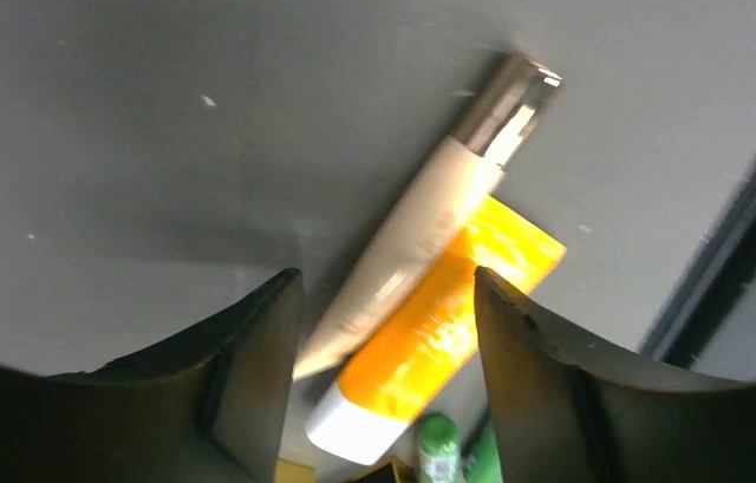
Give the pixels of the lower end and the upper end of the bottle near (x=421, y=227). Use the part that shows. (x=303, y=386) and (x=541, y=65)
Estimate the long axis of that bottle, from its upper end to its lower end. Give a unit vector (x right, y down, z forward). x=-0.53, y=0.75, z=0.39
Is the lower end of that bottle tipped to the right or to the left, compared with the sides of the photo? to the left
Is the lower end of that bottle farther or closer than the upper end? farther
